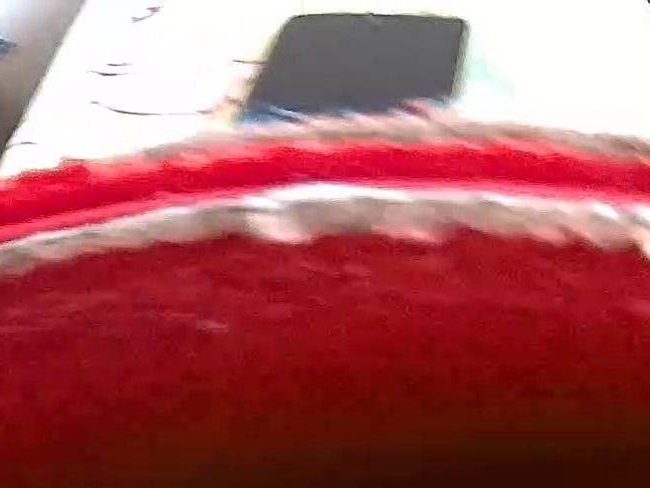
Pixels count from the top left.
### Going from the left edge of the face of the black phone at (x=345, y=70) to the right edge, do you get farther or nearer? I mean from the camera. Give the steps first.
Normal (right, down, forward): x=-0.20, y=-0.63, z=-0.75
Result: nearer

